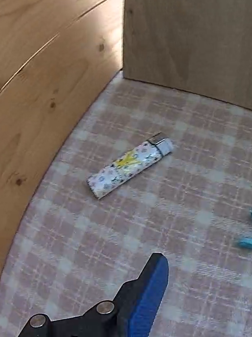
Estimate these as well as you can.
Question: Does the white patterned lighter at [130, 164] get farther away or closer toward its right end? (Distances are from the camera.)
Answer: farther away

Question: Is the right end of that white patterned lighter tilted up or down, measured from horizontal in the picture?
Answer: up

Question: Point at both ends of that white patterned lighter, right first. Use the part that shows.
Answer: [169, 138] and [92, 193]

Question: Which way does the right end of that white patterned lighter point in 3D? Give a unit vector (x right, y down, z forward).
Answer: x=0.82, y=-0.56, z=0.12

